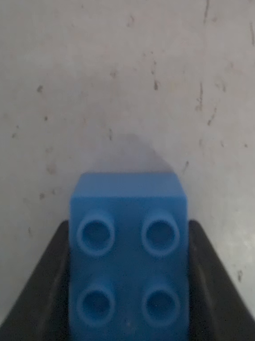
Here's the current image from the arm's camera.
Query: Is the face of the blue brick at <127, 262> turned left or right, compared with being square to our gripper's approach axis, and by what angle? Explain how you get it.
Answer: Normal (right, down, forward): x=-0.01, y=0.24, z=-0.97
Fingers: x=0.01, y=-0.70, z=0.71
Result: 1° right
